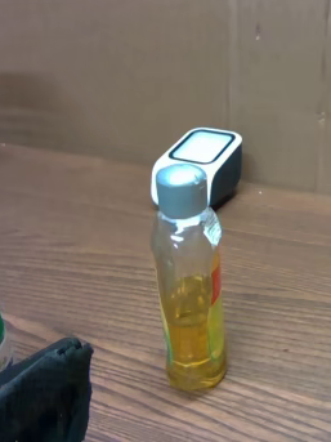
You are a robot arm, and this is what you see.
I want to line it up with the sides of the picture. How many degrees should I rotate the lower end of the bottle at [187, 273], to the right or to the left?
turn it left by 4°
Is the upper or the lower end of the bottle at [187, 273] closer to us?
upper
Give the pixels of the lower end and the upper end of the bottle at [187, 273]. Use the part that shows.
[196, 389] and [180, 164]
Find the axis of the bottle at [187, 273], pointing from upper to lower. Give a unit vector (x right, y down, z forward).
[0.08, 0.93, 0.35]
